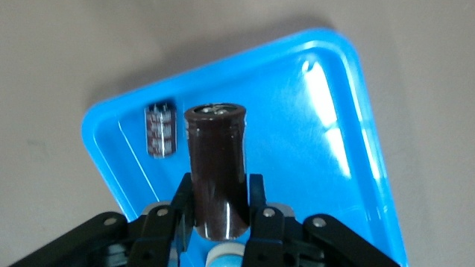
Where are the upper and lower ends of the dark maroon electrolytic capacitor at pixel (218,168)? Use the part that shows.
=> (214,104) and (223,240)
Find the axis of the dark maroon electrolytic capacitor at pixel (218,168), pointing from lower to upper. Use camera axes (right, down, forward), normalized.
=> [-0.05, -0.96, -0.27]
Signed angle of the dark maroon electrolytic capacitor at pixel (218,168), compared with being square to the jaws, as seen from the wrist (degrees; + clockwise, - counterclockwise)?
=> -2
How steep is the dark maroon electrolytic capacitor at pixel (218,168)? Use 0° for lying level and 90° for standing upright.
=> 10°
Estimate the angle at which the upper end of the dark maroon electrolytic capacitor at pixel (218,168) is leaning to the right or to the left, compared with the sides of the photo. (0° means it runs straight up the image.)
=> 3° left
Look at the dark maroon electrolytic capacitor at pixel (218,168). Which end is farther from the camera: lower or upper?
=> Lower
